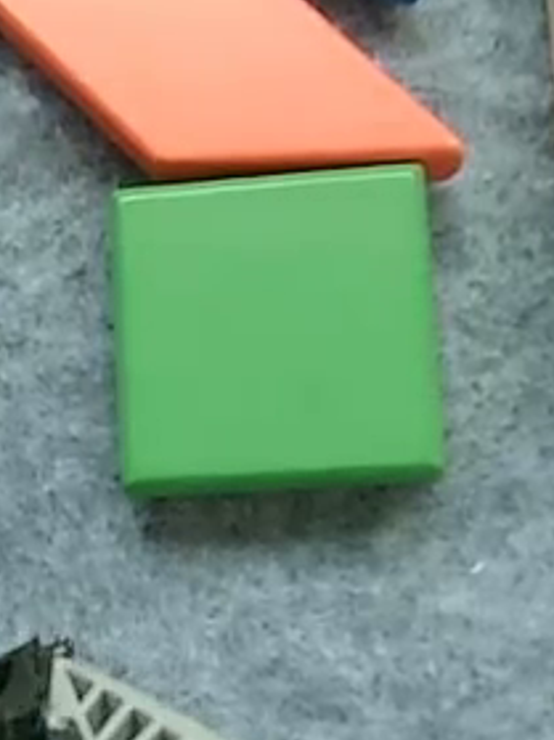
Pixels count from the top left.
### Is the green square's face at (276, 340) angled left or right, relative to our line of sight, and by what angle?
left by 2°

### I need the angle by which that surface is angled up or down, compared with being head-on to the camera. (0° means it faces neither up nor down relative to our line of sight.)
up by 14°

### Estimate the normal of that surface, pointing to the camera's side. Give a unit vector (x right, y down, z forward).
(-0.03, -0.22, -0.97)

